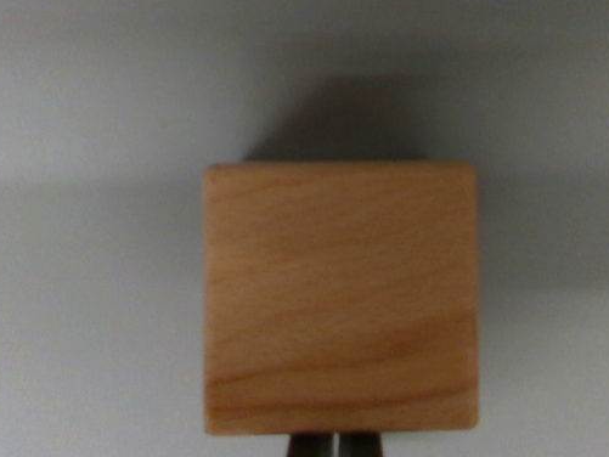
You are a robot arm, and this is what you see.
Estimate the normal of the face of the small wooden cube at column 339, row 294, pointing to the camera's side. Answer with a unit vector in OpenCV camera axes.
x=-0.05, y=0.06, z=-1.00

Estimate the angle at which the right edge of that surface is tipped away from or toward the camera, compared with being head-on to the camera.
0 deg

